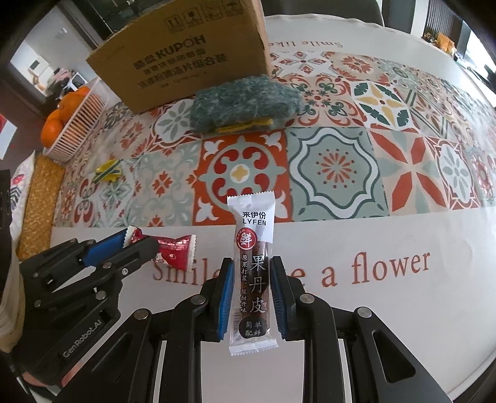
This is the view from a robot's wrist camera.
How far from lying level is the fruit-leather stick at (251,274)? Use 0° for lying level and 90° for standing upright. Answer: 1 degree
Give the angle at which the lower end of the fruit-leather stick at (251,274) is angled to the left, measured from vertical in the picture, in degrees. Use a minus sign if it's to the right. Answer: 2
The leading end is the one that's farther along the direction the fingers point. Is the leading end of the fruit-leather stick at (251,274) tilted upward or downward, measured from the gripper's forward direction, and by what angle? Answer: 61 degrees up
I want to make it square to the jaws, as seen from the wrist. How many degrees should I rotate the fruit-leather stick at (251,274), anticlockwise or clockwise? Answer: turn it 3 degrees anticlockwise
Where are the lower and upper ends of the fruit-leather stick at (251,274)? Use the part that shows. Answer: (248,356) and (255,191)
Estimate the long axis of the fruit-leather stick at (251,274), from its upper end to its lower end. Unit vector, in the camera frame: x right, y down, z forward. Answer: x=-0.05, y=0.95, z=-0.30
